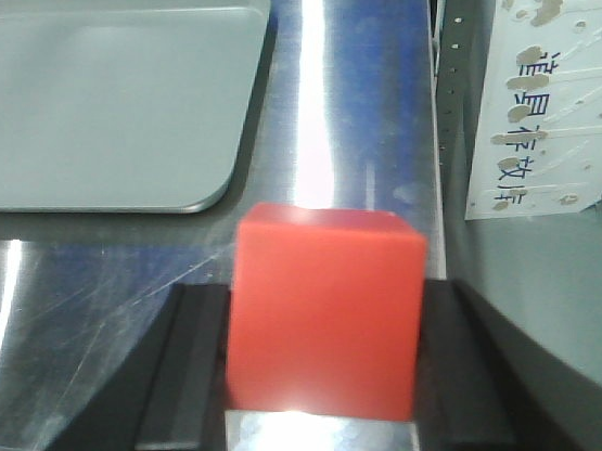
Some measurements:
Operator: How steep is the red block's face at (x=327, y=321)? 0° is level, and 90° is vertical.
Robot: 42 deg
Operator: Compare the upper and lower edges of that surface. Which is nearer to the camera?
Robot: Upper
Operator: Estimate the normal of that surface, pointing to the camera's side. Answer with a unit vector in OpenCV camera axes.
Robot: (0.00, 0.17, -0.98)
